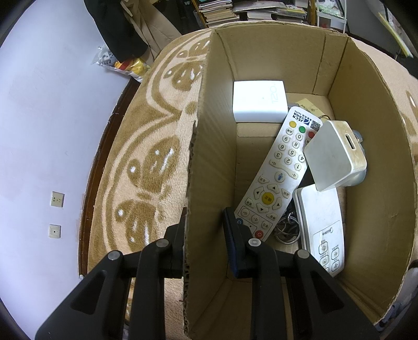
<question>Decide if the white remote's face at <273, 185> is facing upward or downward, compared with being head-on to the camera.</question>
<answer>up</answer>
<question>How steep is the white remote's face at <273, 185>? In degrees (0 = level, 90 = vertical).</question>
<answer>5 deg</answer>
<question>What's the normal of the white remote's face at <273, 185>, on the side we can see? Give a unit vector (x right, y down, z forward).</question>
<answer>(-0.42, -0.23, -0.88)</answer>
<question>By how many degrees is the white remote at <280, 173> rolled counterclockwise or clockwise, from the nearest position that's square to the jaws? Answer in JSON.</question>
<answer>{"direction": "CW", "degrees": 29}</answer>
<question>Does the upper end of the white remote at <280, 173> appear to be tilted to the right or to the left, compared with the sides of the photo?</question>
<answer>right</answer>
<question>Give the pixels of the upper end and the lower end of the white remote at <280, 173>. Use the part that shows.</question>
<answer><305, 110> and <247, 232></answer>
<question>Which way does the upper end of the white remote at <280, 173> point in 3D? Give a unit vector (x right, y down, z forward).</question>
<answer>(0.48, -0.88, 0.01)</answer>
